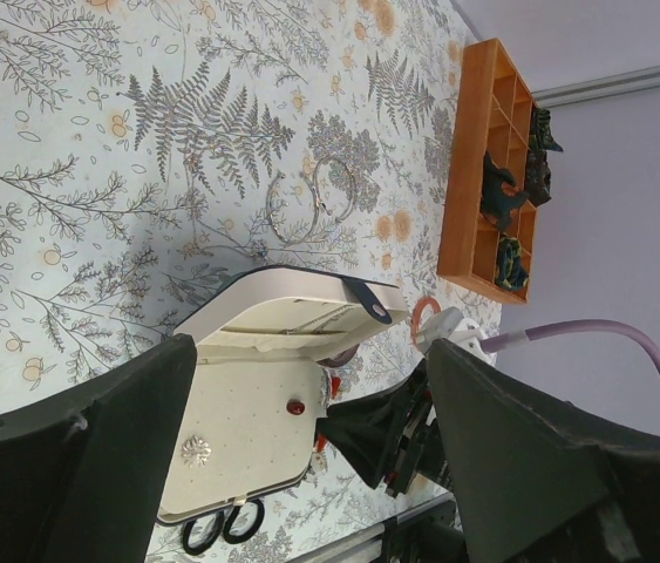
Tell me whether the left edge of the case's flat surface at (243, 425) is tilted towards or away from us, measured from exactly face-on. towards
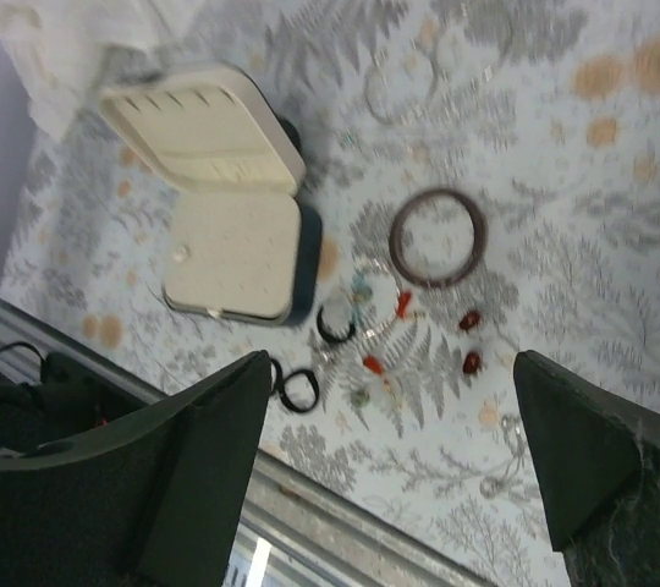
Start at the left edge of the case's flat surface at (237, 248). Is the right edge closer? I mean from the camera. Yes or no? yes
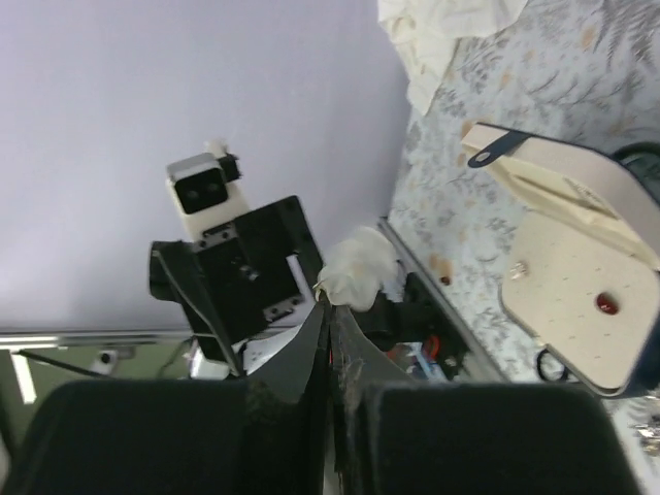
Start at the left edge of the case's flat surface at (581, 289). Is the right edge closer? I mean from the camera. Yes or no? yes
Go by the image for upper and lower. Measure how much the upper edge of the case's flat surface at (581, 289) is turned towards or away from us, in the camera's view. 3 deg towards
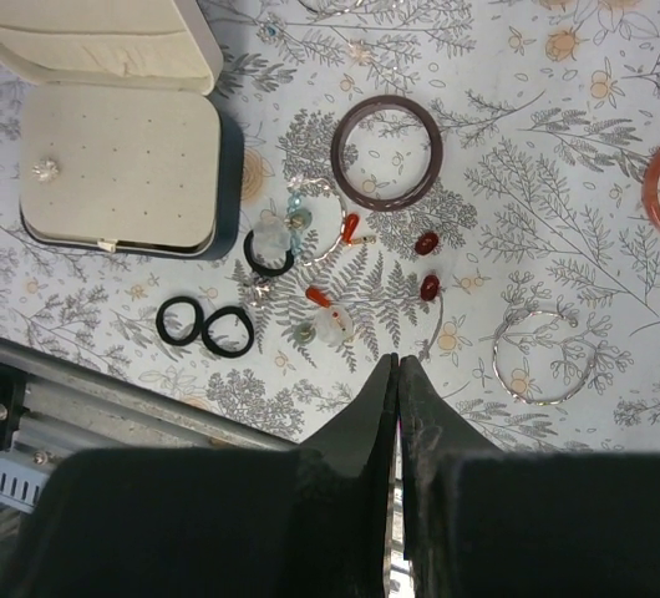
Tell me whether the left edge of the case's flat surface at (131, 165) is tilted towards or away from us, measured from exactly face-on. away
